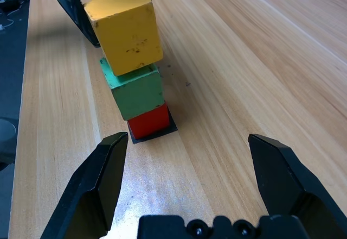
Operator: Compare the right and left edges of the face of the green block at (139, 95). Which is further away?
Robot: The right edge.
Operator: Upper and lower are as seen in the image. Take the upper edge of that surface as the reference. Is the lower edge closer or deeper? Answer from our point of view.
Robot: Deeper.
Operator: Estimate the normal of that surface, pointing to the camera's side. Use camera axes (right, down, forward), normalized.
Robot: x=0.45, y=0.69, z=-0.57
